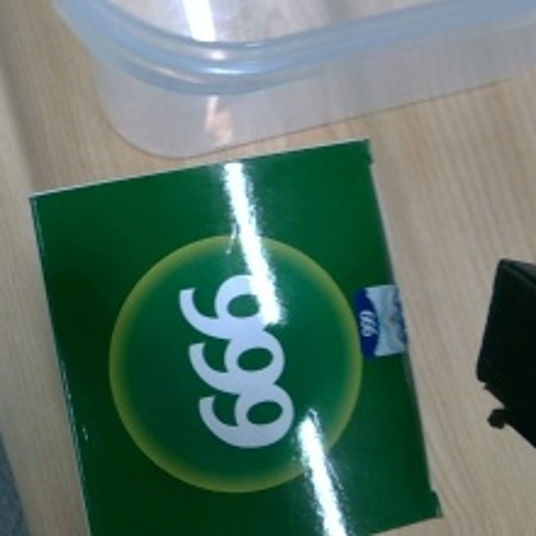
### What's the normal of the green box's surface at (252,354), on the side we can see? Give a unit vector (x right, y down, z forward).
[0.23, -0.01, -0.97]

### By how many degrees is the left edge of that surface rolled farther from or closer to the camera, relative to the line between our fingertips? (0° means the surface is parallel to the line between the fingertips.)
closer to the camera by 4°

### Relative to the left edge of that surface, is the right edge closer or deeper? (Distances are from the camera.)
deeper

